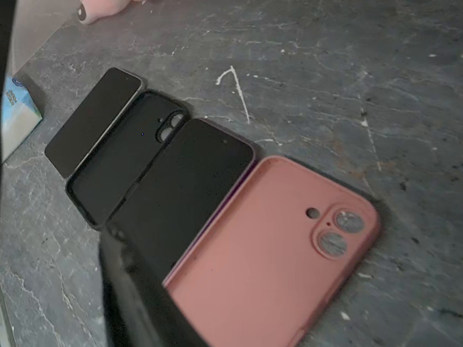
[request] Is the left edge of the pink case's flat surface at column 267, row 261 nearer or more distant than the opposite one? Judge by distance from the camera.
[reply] more distant
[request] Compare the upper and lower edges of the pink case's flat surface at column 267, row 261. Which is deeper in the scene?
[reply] upper
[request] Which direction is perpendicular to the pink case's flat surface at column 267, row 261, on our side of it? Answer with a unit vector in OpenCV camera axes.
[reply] [-0.32, -0.45, -0.83]
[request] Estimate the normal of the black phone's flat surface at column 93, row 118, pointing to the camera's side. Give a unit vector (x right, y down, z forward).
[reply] [-0.32, -0.45, -0.84]
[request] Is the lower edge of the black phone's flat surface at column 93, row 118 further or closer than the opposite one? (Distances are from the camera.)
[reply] closer
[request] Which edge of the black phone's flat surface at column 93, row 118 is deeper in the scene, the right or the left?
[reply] left
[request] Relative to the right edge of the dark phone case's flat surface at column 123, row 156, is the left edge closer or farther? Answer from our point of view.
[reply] farther
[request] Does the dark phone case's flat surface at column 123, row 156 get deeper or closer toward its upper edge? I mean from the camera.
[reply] deeper
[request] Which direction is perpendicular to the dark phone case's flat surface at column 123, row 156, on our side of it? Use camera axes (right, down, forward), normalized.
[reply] [-0.30, -0.46, -0.84]
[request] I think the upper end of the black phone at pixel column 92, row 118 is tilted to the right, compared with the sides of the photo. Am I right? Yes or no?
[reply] yes
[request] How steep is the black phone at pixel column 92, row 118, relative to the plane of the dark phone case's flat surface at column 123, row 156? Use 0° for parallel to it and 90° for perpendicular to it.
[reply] 1 degree
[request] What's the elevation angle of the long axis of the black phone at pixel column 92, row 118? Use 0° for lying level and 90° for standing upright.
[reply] 1 degree
